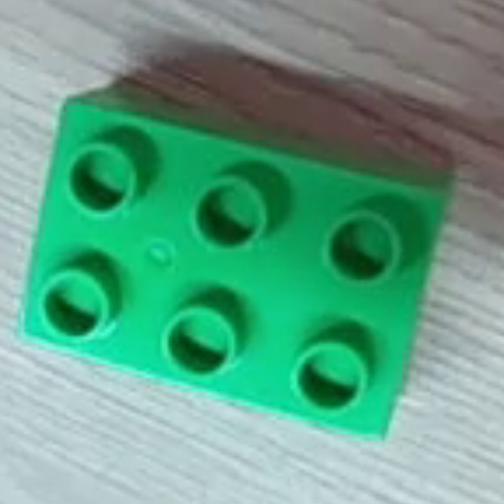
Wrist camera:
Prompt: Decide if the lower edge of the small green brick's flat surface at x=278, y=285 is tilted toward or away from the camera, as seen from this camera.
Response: away from the camera

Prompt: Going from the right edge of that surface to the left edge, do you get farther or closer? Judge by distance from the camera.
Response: farther

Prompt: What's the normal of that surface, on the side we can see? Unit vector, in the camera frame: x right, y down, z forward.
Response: [-0.20, 0.19, -0.96]

